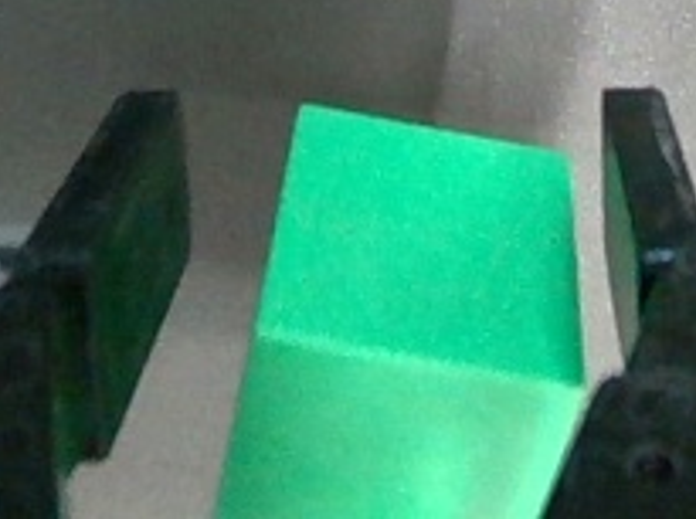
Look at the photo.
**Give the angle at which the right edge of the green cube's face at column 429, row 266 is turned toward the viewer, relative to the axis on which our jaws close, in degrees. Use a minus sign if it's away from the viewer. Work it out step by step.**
Normal (right, down, forward): (0.15, -0.67, -0.73)
Line between the fingertips: (0.99, 0.00, -0.10)
Result: -13

